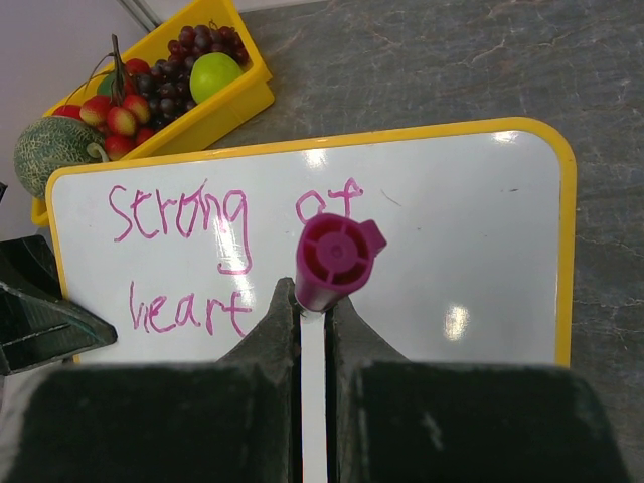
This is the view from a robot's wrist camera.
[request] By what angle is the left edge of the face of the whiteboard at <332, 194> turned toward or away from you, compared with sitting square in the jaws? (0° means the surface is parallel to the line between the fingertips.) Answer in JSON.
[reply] {"direction": "away", "degrees": 24}
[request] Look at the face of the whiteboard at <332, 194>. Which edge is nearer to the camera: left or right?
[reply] The right edge.
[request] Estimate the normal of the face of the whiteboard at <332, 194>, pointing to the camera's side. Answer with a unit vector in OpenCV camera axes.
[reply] x=-0.39, y=0.15, z=-0.91
